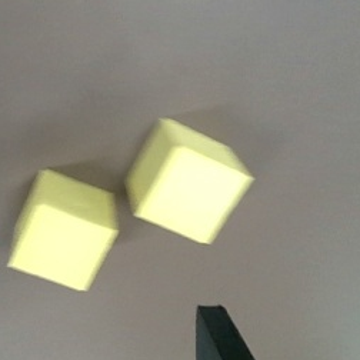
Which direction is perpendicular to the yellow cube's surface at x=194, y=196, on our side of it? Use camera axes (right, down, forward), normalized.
x=0.17, y=0.43, z=-0.88
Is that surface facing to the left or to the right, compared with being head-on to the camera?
Right
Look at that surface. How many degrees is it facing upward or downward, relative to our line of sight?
Down by 28 degrees
